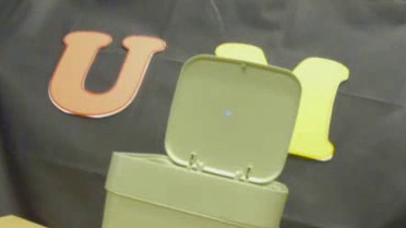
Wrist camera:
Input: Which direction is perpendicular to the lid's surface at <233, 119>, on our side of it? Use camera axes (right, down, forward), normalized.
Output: [-0.22, -0.11, -0.97]
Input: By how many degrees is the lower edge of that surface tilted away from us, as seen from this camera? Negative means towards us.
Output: -6
